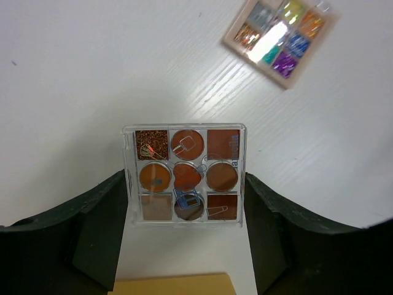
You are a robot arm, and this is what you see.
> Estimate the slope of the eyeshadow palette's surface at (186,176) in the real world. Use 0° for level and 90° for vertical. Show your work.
Normal (right, down, forward): x=-0.02, y=0.24, z=-0.97
Up: x=0.09, y=0.15, z=-0.99
Result: 8 degrees
